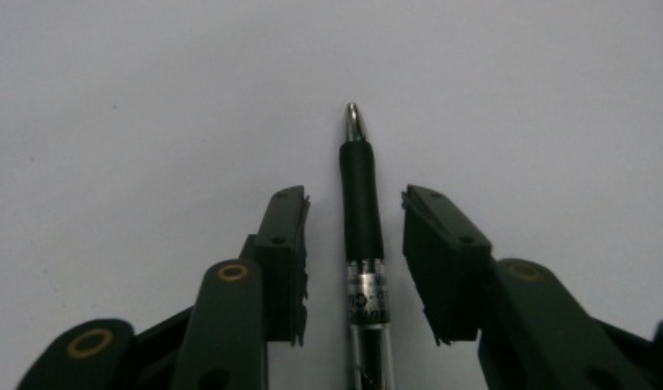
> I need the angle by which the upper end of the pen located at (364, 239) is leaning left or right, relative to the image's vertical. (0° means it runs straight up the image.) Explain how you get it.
Ends: upper (353, 102); lower (375, 389)
Result: Left by 4°
